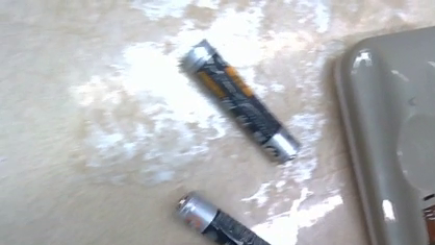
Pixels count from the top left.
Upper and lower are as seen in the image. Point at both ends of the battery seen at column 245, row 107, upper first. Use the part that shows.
column 192, row 49 and column 292, row 159
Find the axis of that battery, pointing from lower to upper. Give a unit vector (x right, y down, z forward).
[-0.70, -0.71, -0.07]
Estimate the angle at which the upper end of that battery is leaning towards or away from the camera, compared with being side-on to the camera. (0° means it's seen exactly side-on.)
5 deg towards the camera
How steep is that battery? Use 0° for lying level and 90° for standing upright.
1 deg
